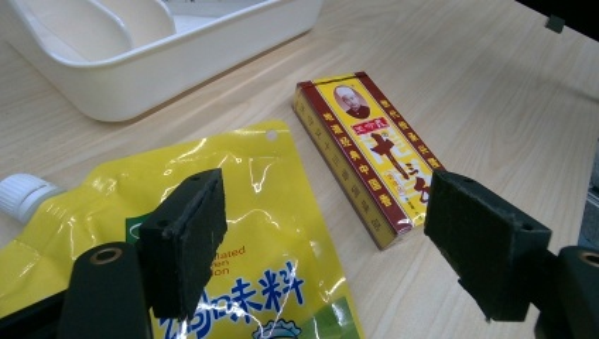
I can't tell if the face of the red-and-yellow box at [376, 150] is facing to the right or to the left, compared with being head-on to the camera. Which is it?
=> Right.
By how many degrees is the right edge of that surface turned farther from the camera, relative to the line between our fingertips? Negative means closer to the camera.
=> 11
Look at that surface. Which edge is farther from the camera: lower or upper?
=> Upper.
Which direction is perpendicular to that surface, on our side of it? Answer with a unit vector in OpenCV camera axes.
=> (0.19, -0.57, -0.80)
